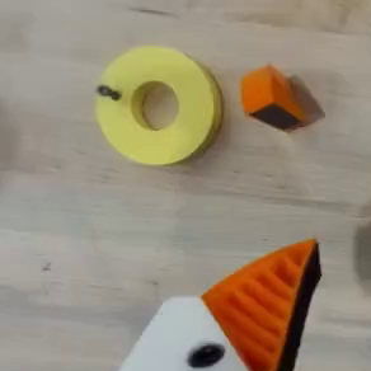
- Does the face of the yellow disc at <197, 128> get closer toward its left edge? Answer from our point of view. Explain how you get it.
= Normal (right, down, forward): [-0.44, 0.02, -0.90]
Result: no
